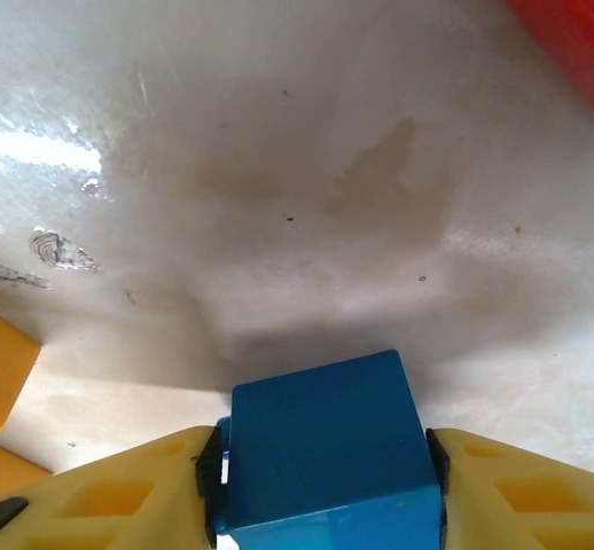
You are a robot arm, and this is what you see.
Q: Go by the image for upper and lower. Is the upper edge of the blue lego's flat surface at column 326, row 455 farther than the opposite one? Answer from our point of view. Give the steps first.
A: Normal (right, down, forward): [-0.21, -0.72, -0.66]
Result: Yes
